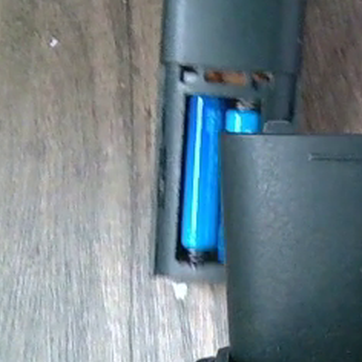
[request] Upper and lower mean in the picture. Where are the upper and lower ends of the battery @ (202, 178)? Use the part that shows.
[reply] (203, 95) and (200, 261)
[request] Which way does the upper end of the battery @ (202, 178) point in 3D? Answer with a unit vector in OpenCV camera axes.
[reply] x=0.02, y=-1.00, z=-0.03
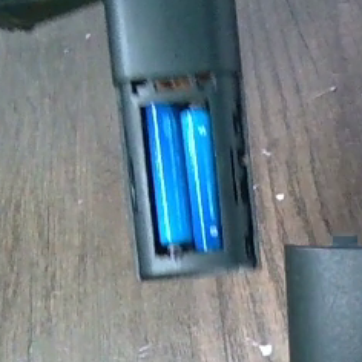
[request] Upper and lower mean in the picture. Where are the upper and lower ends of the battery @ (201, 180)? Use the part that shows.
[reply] (193, 106) and (210, 251)
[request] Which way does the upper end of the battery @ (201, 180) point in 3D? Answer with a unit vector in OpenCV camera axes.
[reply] x=-0.08, y=-0.99, z=0.15
